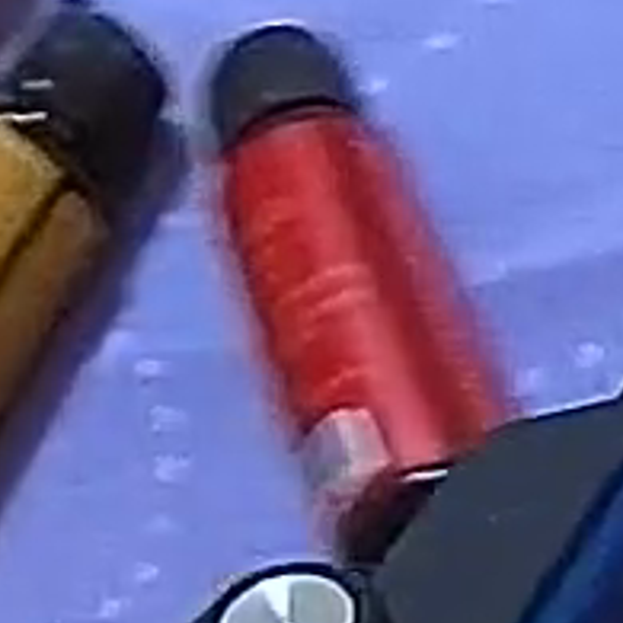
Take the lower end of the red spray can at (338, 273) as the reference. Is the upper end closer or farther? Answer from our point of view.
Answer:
Farther.
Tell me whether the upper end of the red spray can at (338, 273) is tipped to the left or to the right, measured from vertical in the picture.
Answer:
To the left.
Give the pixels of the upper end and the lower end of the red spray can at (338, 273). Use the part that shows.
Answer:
(248, 34) and (441, 506)
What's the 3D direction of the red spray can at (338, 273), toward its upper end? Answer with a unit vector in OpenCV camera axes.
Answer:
x=-0.25, y=-0.65, z=0.72
